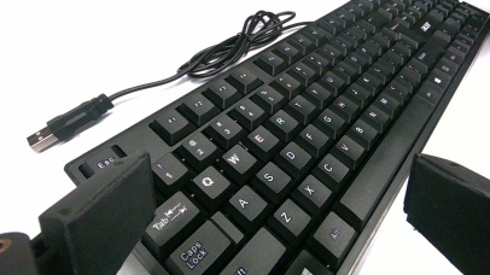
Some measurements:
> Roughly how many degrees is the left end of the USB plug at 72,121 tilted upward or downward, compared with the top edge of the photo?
31° downward
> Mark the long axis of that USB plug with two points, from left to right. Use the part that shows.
31,147 and 108,99
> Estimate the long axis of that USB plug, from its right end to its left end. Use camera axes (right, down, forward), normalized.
x=-0.68, y=0.61, z=-0.41
